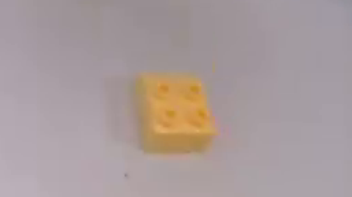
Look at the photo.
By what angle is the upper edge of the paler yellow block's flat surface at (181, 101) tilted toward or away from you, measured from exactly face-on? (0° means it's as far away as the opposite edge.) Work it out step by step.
Normal (right, down, forward): (0.23, -0.63, -0.75)
Result: away by 40°
